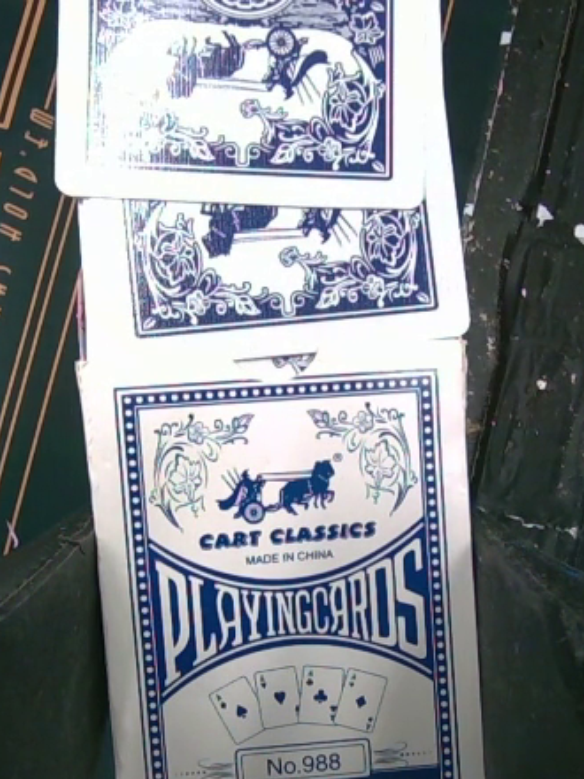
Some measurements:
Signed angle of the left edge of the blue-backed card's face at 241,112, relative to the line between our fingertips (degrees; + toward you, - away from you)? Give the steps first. Normal (right, down, forward): (0.07, -0.08, -0.99)
Line between the fingertips: (1.00, 0.01, -0.01)
Result: 4
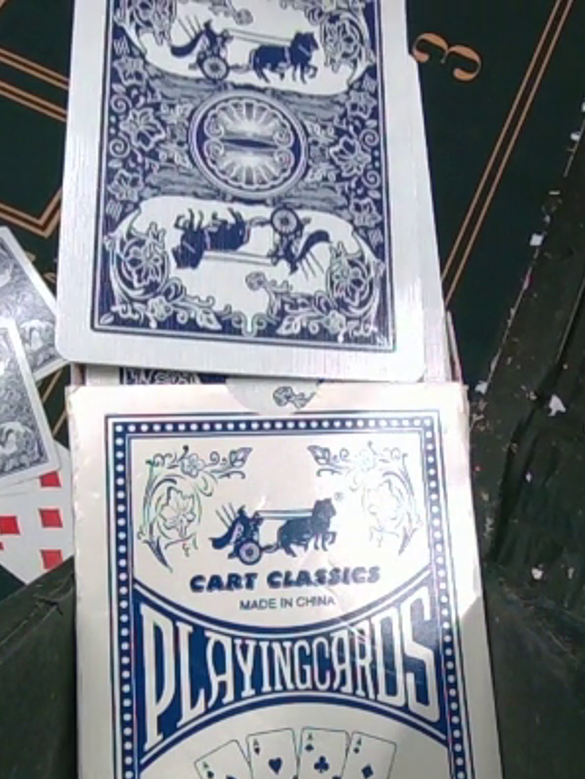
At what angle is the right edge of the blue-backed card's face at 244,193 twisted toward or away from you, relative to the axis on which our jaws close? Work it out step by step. Normal (right, down, forward): (0.13, -0.30, -0.94)
Line between the fingertips: (1.00, 0.01, -0.01)
Result: 8 degrees away
